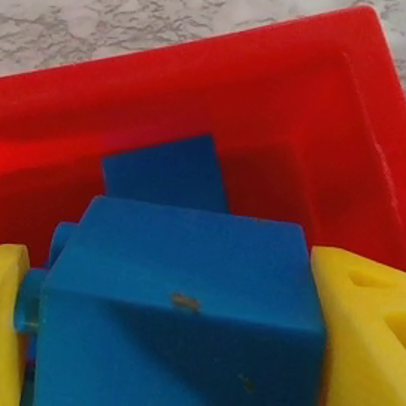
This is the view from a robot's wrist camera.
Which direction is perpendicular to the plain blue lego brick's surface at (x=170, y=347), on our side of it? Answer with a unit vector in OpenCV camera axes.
x=0.03, y=0.30, z=-0.95
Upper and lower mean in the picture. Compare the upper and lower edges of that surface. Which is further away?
the lower edge
